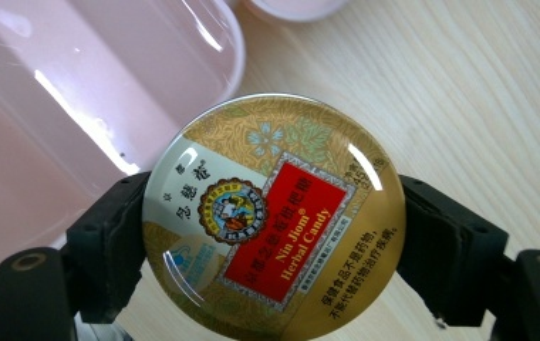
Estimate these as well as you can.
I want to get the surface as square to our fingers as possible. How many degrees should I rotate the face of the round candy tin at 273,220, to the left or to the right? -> turn it 2° right
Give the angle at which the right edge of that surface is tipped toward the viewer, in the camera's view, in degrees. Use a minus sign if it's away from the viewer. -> -5
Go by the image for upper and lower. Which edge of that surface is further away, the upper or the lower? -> lower
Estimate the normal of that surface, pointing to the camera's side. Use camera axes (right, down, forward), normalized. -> [0.08, 0.19, -0.98]
